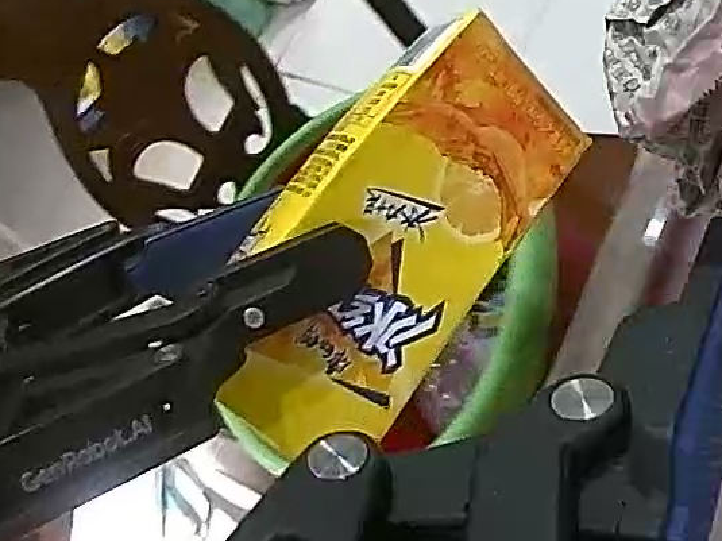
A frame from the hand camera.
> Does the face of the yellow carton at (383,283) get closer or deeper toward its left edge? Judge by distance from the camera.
closer
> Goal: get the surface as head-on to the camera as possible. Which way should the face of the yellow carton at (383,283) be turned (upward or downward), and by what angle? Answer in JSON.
{"turn": "up", "degrees": 8}
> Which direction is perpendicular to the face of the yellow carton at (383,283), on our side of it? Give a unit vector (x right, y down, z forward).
[0.35, 0.11, -0.93]
